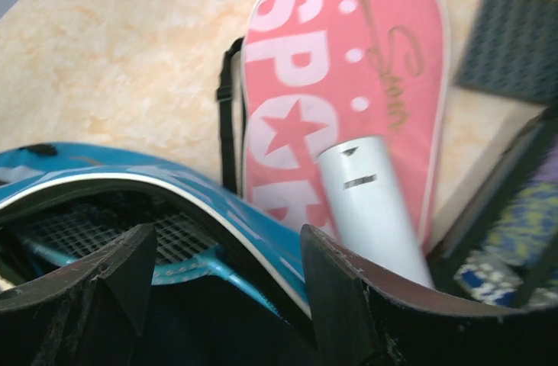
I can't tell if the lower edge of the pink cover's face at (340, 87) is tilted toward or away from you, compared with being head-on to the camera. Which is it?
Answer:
toward
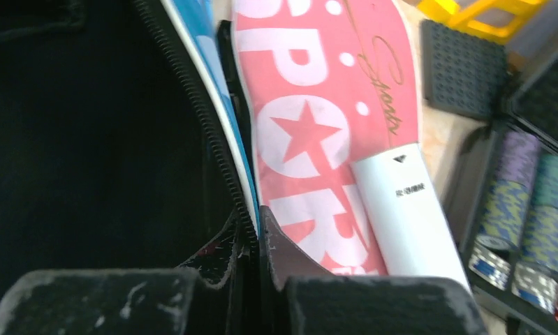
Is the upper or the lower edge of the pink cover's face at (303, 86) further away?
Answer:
upper
